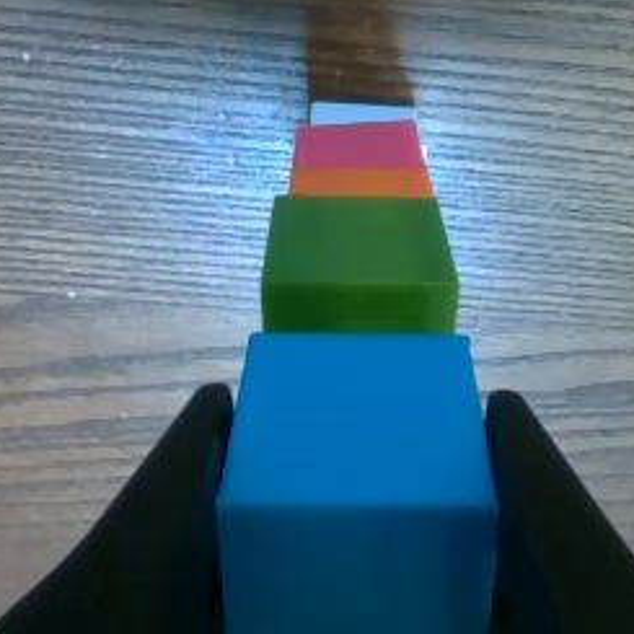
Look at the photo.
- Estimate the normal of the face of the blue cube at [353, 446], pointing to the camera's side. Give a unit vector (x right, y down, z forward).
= x=-0.01, y=-0.78, z=-0.63
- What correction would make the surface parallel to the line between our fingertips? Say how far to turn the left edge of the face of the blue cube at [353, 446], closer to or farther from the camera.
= turn it closer to the camera by 1 degree
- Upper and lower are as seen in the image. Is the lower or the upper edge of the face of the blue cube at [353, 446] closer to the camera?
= lower
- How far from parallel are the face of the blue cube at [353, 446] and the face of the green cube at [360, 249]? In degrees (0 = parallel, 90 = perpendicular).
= 4 degrees
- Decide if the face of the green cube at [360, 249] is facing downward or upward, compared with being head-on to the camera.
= up
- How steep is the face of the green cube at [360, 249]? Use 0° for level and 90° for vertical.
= 86 degrees
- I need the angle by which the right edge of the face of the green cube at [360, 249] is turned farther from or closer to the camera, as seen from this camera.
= farther by 2 degrees
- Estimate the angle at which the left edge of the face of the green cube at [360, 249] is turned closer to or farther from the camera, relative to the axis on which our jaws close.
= 0 degrees
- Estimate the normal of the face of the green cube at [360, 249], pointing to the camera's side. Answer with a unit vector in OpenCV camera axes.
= x=-0.01, y=-0.82, z=-0.58
